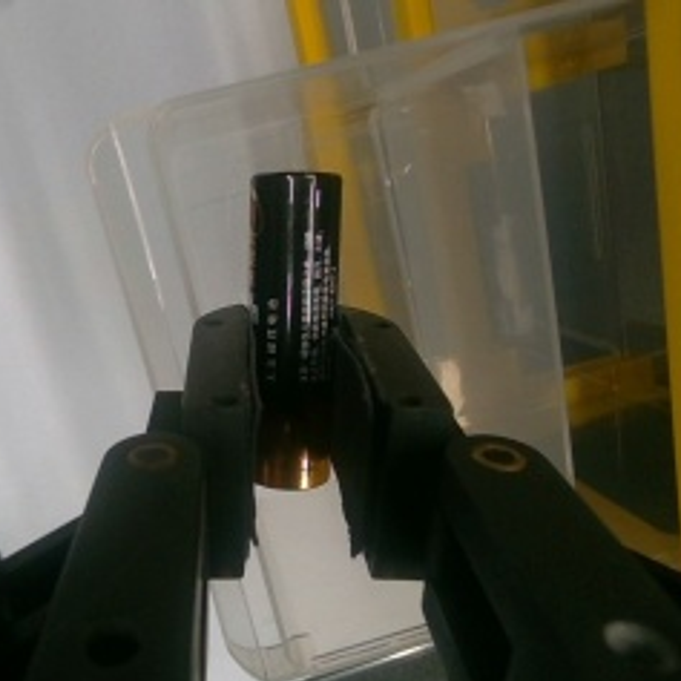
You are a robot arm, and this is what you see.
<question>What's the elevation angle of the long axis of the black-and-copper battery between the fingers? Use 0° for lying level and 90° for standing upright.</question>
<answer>7°</answer>
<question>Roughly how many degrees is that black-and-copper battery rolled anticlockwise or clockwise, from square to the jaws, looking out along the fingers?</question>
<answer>anticlockwise by 1°</answer>
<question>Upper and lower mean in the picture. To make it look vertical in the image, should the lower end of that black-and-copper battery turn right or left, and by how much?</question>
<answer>0°</answer>
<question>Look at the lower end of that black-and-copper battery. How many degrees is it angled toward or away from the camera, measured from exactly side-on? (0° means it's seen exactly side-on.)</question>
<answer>away by 6°</answer>
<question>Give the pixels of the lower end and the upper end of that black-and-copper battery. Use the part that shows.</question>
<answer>(294, 487) and (296, 173)</answer>
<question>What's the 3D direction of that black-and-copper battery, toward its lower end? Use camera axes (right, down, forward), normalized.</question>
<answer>[-0.01, 0.99, 0.11]</answer>
